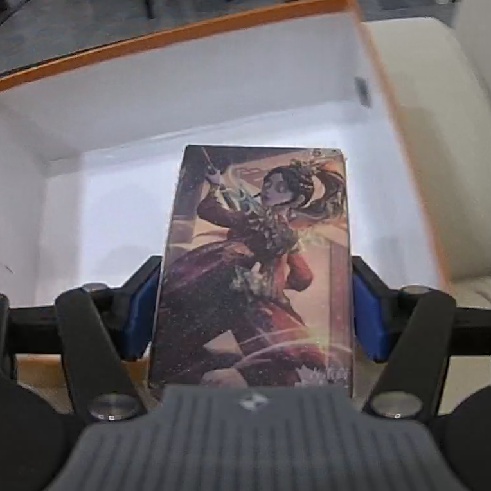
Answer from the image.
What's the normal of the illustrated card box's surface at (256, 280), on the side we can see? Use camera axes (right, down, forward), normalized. [-0.03, -0.36, -0.93]
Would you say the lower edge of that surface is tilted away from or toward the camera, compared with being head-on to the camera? Toward
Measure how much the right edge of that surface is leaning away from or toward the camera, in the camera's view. 1° toward
